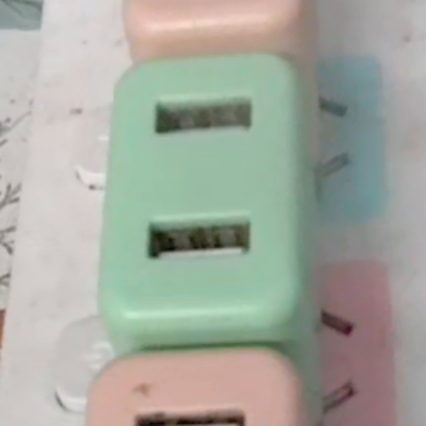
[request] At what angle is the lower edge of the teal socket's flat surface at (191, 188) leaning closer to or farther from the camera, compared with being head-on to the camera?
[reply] closer by 36 degrees
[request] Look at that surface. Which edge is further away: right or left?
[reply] left
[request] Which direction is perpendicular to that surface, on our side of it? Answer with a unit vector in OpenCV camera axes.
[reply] [-0.14, -0.57, -0.81]
